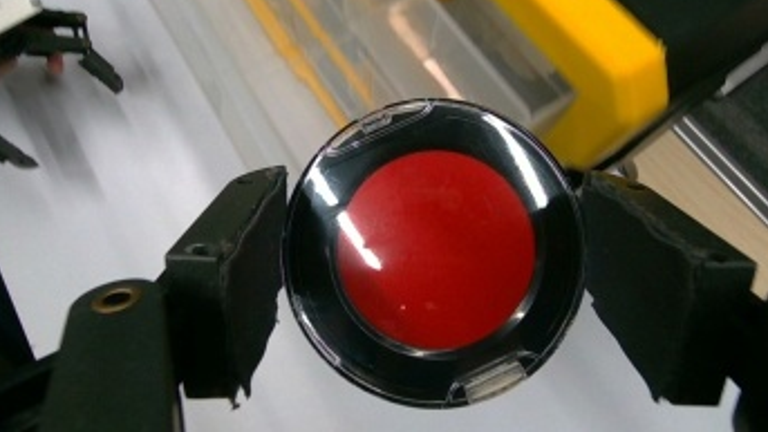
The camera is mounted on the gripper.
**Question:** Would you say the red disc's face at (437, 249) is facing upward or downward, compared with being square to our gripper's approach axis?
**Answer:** up

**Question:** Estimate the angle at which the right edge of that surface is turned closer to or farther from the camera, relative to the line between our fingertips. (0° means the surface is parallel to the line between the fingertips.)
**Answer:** closer by 1 degree

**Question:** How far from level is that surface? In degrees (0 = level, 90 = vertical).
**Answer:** 18 degrees

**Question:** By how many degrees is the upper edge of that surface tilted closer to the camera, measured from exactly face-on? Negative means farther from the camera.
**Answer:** 5

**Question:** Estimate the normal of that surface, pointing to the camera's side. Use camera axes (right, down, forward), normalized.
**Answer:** (-0.01, 0.02, -1.00)

